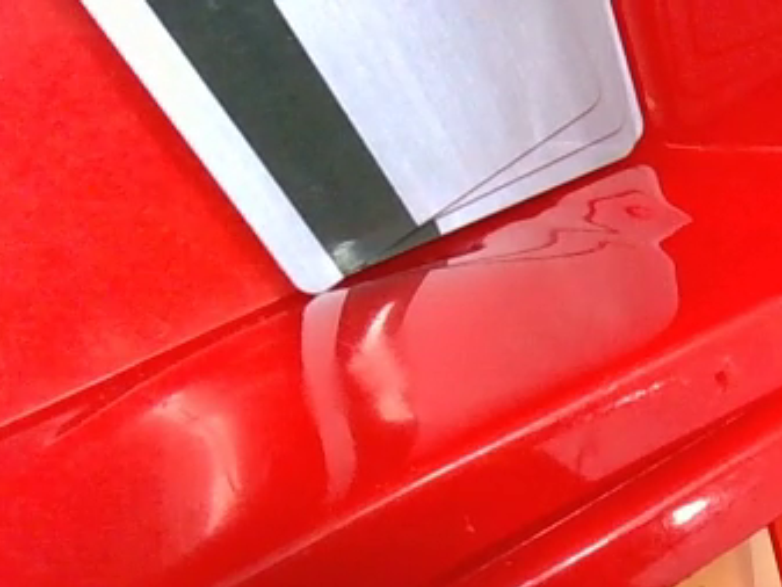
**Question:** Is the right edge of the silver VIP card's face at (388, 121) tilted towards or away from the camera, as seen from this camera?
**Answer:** Away.

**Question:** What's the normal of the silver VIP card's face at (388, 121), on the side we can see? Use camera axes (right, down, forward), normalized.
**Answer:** (0.28, 0.11, -0.95)

